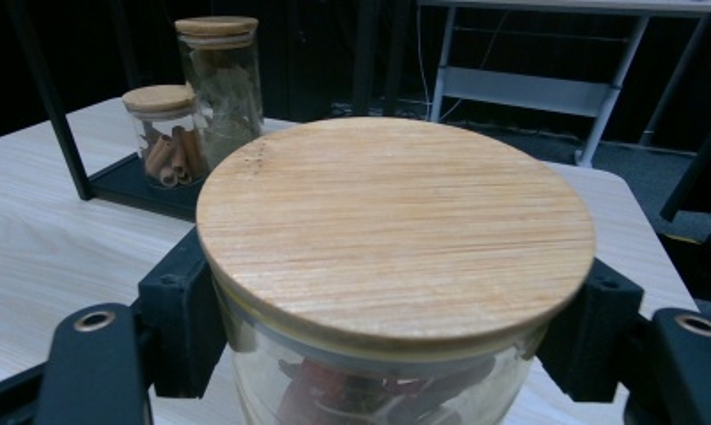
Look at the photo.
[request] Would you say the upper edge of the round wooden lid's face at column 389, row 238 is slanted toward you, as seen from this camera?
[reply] Nope.
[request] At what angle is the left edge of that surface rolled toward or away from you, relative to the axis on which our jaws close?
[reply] Toward by 1°.
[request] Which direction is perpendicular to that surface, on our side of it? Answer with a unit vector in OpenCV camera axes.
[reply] [0.06, -0.79, -0.61]
